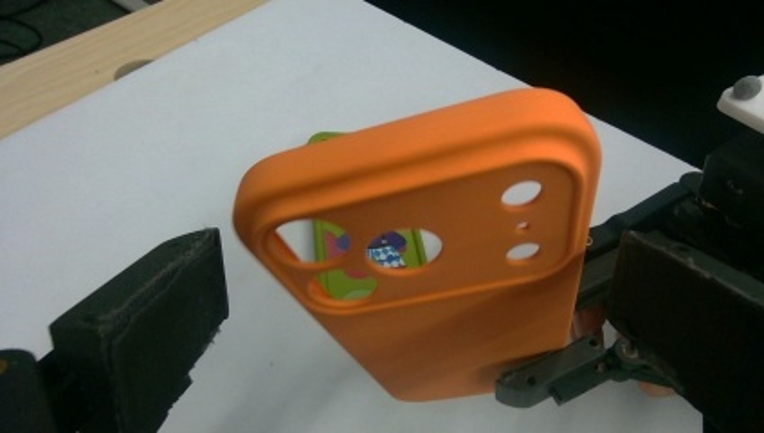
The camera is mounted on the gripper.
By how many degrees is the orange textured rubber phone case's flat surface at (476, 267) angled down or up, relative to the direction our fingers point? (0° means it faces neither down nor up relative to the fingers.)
down by 29°
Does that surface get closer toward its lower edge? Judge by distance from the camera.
nope
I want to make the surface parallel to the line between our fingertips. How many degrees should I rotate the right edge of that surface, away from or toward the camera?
turn it toward the camera by 2°
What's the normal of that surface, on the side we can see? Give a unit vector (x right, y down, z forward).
x=0.03, y=0.72, z=-0.69
